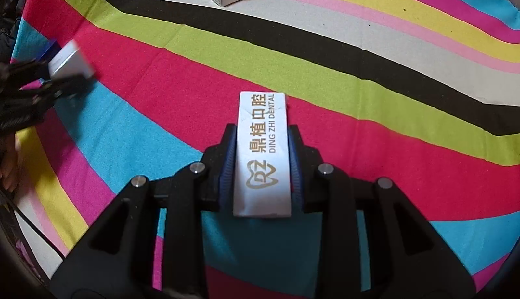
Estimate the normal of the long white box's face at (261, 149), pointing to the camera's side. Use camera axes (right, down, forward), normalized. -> [0.01, -0.31, -0.95]
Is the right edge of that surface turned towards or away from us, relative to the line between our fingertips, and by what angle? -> 1° away from us.
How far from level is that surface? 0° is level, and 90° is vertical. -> 2°.
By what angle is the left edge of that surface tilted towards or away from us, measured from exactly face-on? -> 1° towards us.
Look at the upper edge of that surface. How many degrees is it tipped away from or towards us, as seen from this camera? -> 18° away from us.
